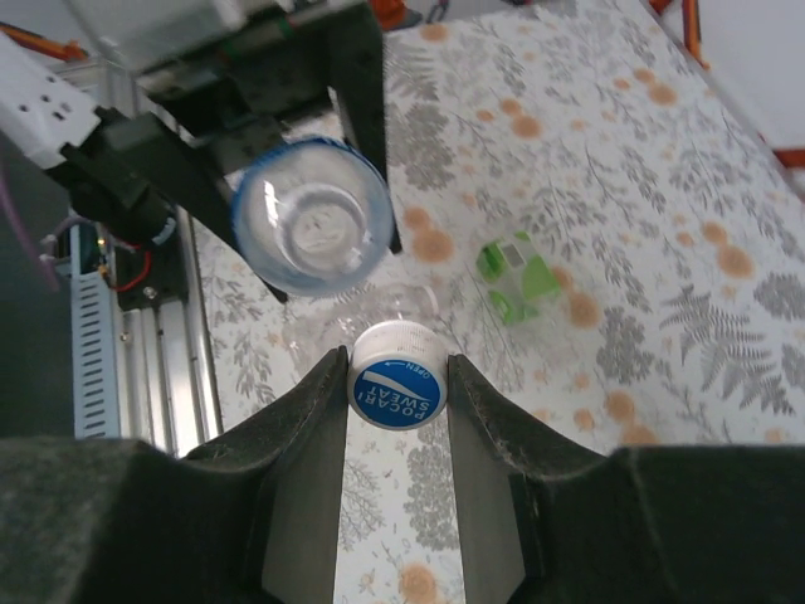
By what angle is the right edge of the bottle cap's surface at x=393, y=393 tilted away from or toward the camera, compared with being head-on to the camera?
4° toward the camera.
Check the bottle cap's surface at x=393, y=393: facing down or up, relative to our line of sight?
Down.
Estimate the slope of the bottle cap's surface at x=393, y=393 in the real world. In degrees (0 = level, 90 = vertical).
51°.
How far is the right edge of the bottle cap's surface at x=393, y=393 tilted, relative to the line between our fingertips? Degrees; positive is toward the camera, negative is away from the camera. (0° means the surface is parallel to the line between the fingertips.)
2
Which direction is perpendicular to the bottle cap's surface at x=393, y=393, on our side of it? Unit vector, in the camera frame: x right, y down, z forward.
x=-0.05, y=0.41, z=-0.91
